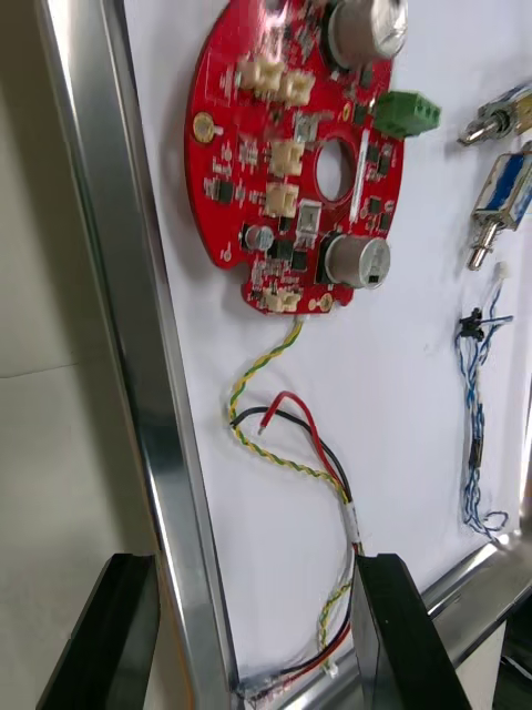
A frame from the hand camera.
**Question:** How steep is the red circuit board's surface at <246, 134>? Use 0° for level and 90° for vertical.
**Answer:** 2 deg.

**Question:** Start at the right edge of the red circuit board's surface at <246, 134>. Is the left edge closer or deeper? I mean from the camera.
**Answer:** Closer.

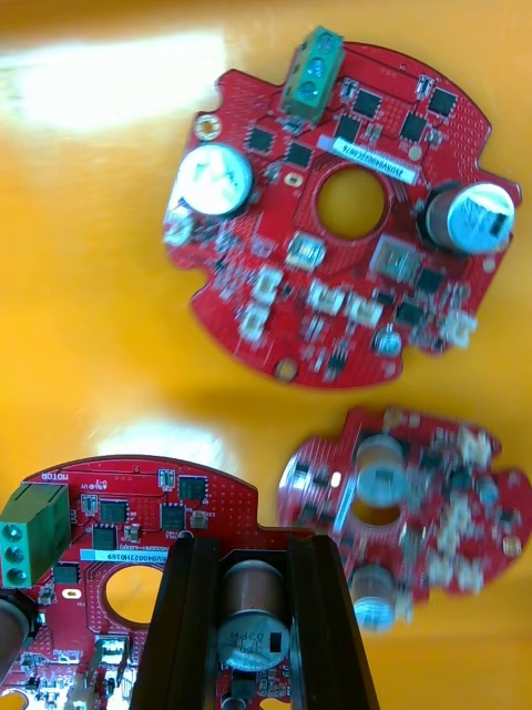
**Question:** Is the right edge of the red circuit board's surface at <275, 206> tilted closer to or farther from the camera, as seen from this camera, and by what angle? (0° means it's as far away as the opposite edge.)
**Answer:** 2 deg farther.

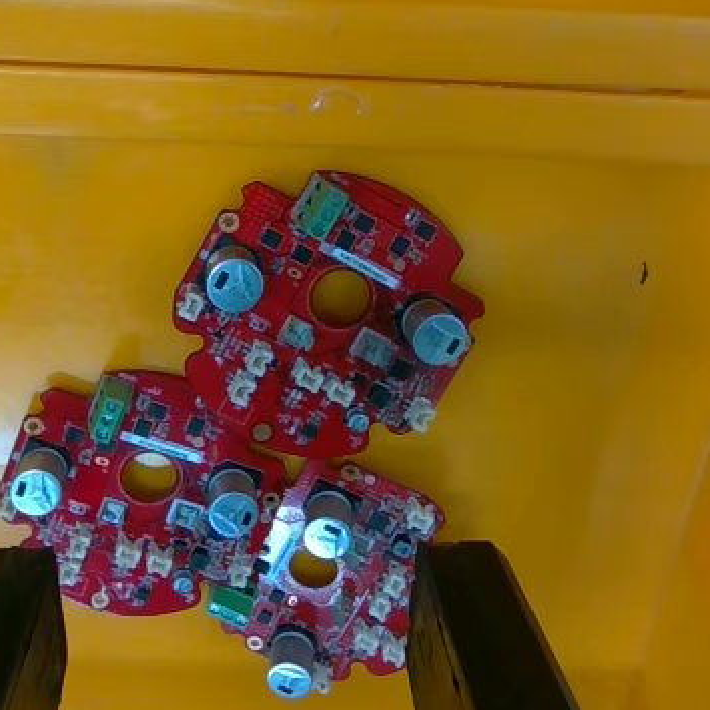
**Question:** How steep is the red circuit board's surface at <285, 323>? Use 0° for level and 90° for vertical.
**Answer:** 10 deg.

